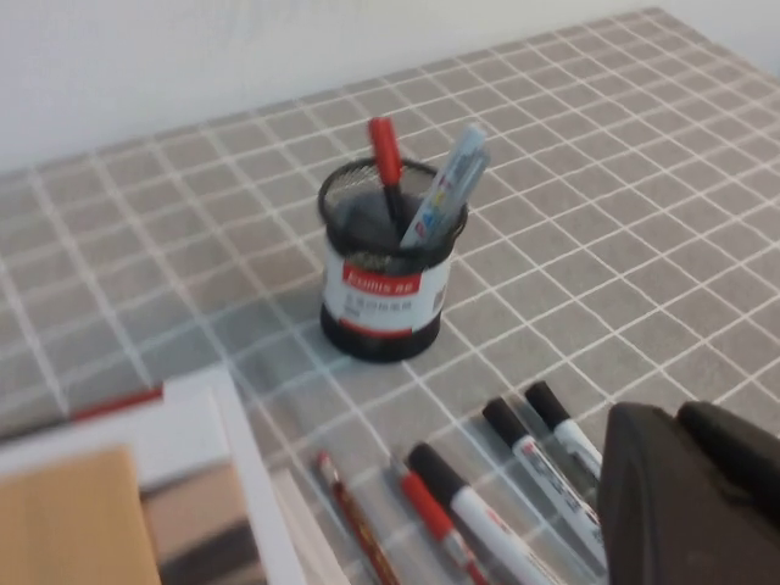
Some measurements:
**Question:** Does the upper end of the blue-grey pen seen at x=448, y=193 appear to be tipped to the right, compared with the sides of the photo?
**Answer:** Yes.

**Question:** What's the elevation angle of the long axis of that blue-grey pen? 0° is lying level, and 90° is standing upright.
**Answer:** 54°.

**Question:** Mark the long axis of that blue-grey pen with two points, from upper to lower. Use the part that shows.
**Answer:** x=484, y=130 and x=413, y=254

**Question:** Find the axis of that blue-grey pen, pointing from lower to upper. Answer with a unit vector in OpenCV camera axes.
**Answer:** [0.49, -0.84, -0.24]

